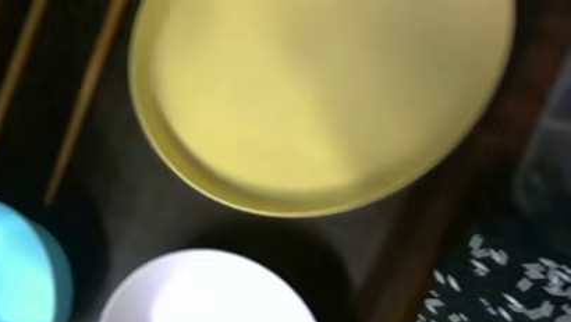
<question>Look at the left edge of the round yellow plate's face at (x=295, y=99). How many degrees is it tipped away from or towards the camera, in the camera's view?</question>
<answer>2 degrees away.</answer>
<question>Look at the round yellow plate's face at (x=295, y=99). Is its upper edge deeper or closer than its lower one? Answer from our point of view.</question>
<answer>Deeper.</answer>
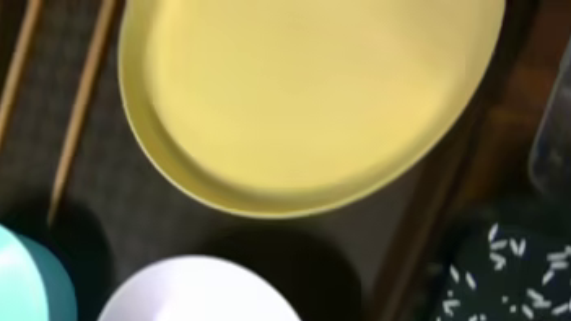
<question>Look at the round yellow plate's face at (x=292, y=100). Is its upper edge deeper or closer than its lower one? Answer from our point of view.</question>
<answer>Deeper.</answer>
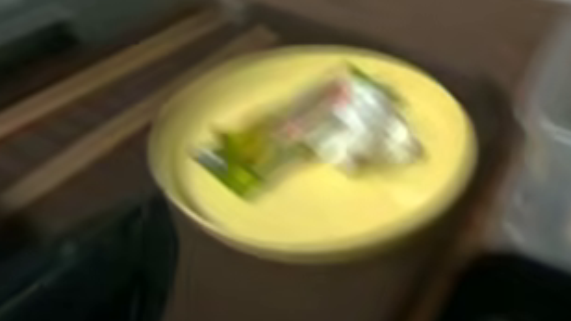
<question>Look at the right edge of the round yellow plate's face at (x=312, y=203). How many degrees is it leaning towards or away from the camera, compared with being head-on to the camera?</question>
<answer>4 degrees towards.</answer>
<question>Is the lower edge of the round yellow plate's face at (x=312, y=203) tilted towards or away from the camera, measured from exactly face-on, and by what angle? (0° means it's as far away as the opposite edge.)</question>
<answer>42 degrees towards.</answer>
